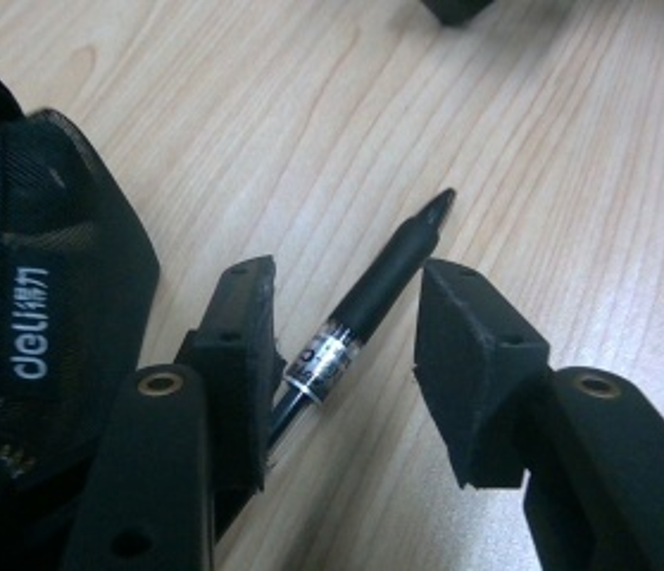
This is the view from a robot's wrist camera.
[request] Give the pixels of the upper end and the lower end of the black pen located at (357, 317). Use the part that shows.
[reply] (452, 191) and (261, 441)
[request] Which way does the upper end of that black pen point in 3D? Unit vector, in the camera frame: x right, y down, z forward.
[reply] (0.59, -0.73, 0.35)
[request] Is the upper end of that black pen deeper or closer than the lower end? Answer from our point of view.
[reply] Deeper.
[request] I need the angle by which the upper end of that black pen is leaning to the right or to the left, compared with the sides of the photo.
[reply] Right by 37 degrees.
